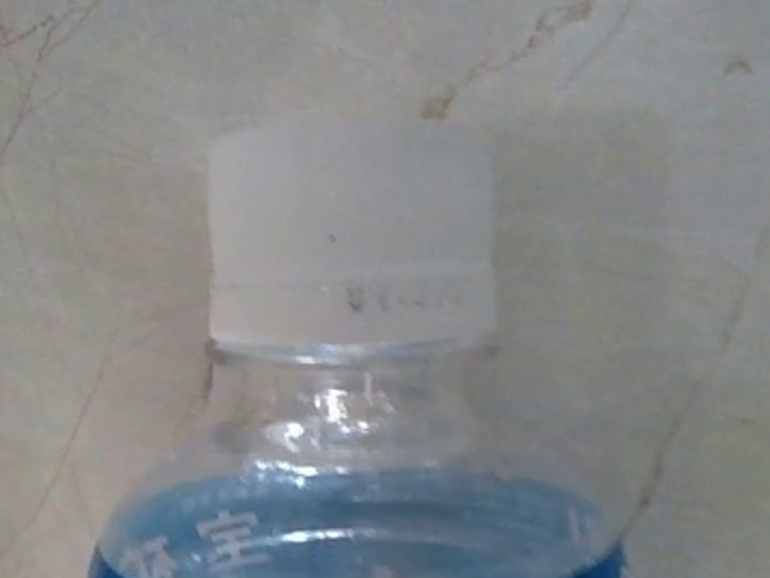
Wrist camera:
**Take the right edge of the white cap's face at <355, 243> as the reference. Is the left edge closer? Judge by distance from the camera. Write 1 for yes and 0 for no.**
0

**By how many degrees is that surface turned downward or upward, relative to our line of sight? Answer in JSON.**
{"direction": "down", "degrees": 1}

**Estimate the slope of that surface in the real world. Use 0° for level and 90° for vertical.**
1 deg.

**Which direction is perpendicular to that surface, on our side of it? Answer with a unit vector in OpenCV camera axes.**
x=-0.20, y=0.06, z=-0.98

